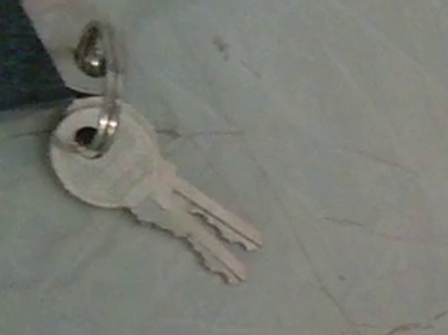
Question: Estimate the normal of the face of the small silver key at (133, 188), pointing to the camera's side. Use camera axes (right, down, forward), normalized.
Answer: [0.49, -0.01, -0.87]

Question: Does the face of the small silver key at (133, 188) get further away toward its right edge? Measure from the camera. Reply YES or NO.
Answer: YES

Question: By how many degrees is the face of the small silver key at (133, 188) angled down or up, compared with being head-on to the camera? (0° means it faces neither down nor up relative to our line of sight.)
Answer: 0 deg

